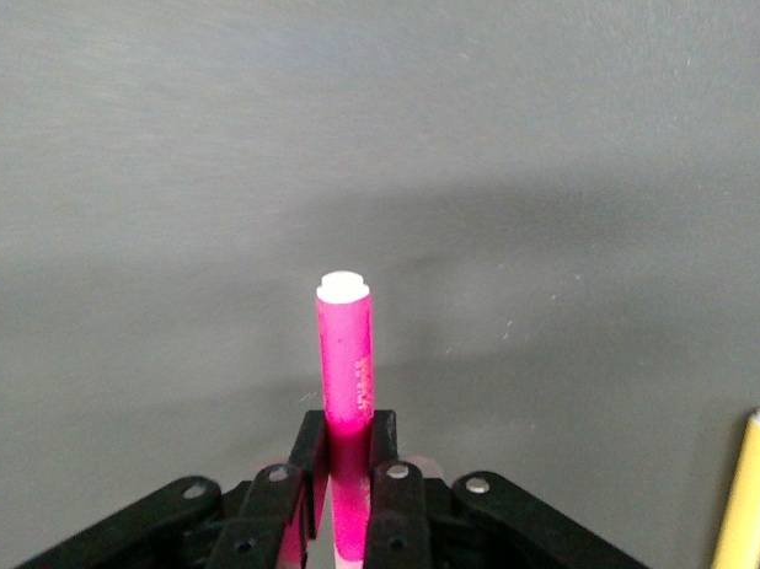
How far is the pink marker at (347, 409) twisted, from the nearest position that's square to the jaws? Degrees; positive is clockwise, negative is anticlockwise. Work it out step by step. Ends: lower (353, 568); upper (342, 271)
Axis, upper to lower (right, down, forward): [0.01, 0.95, 0.30]
Fingers: [0.00, -0.10, 1.00]
Result: 0
